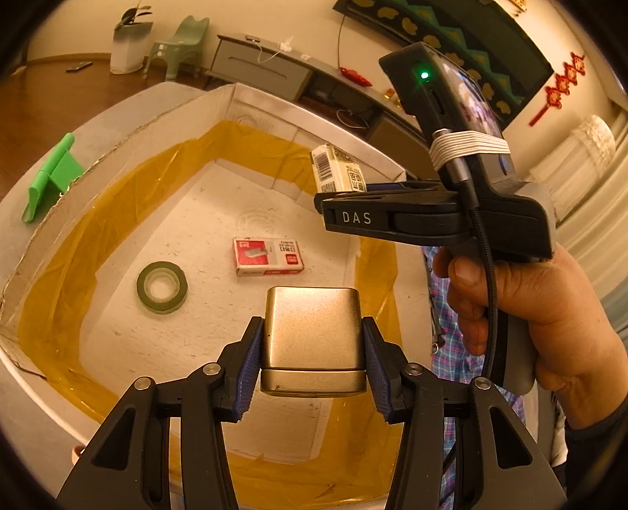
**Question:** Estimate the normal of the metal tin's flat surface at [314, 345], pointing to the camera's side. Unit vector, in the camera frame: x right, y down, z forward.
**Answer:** [0.04, -0.52, -0.85]

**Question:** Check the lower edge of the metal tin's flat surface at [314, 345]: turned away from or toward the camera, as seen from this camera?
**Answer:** toward

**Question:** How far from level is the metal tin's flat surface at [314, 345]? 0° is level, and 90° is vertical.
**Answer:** 24°

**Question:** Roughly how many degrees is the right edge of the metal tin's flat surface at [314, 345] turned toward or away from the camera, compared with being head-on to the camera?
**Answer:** away by 2°

